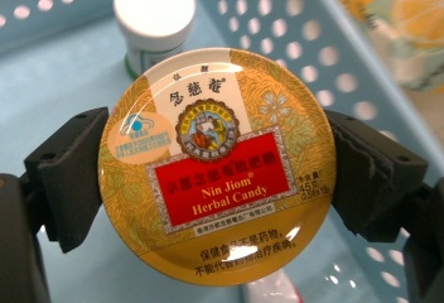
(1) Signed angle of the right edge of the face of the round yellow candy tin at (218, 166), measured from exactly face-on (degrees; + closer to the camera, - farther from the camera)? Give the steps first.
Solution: Normal (right, down, forward): x=0.15, y=0.02, z=-0.99
Result: -8
